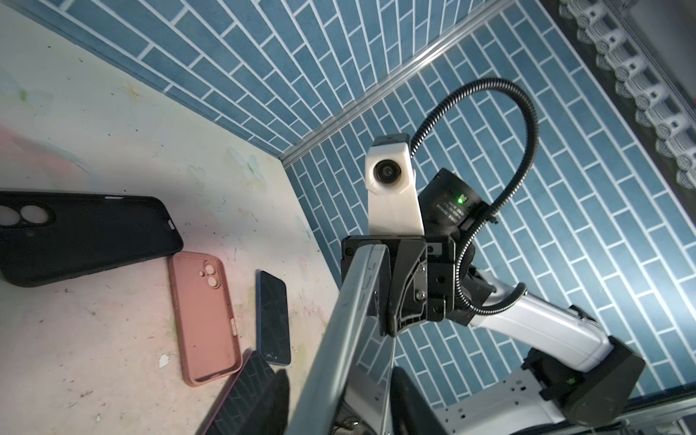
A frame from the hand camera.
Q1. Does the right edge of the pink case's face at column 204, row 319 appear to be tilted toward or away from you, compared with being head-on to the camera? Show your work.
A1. Normal (right, down, forward): x=0.86, y=-0.47, z=-0.19
Result: away

